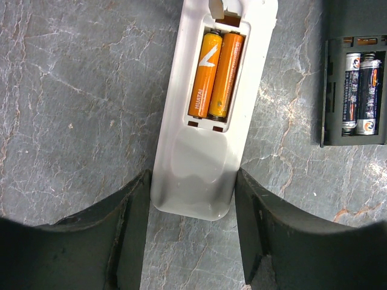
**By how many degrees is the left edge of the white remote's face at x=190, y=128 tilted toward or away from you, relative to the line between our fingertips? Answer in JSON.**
{"direction": "away", "degrees": 1}

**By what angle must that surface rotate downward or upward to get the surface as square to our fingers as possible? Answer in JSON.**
{"turn": "down", "degrees": 40}

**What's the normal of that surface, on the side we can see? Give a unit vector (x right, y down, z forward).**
[-0.04, 0.17, -0.99]

